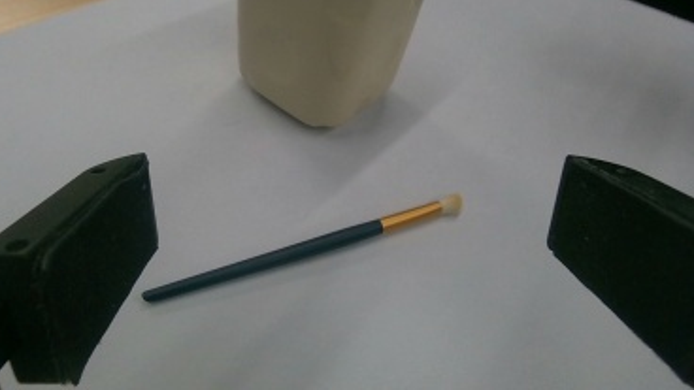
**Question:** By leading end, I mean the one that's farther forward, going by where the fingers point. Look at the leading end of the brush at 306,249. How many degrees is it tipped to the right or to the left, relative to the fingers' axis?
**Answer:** to the right by 68 degrees

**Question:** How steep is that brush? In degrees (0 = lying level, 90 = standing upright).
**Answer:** 1 degree

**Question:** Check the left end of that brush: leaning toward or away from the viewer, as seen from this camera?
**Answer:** toward the viewer

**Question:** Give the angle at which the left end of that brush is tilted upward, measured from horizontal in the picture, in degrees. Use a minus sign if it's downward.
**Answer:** -17

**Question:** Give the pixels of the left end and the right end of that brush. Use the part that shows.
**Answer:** 143,299 and 461,200

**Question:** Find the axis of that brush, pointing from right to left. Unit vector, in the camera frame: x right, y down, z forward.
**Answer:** (-0.89, 0.25, -0.38)

